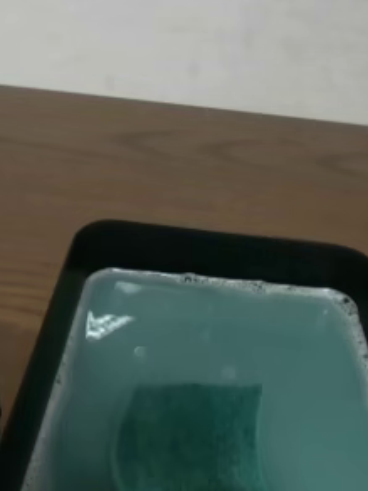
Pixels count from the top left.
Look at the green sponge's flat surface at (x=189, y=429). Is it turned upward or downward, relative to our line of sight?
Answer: up
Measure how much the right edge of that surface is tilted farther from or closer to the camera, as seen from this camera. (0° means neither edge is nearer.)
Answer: 8° farther
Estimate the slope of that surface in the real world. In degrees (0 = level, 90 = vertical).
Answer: 1°
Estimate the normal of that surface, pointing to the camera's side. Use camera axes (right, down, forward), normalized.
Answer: x=0.11, y=-0.79, z=-0.61
